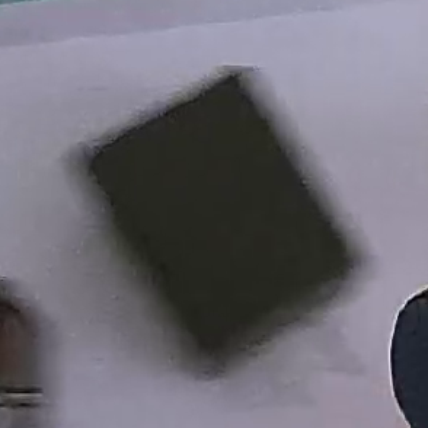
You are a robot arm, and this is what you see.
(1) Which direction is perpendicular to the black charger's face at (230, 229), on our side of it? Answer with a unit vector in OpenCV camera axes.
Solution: x=0.02, y=-0.30, z=-0.95
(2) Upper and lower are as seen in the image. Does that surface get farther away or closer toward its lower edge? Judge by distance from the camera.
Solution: Closer
